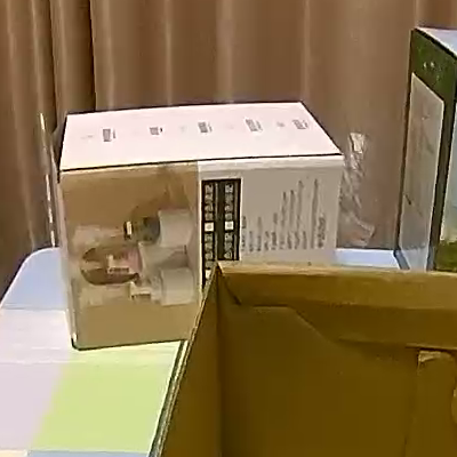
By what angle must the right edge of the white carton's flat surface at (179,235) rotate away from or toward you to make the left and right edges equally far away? turn it toward me by 5°
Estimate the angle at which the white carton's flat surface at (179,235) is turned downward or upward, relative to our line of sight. down by 21°
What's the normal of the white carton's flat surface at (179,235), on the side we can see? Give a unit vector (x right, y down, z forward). (0.13, 0.35, -0.93)
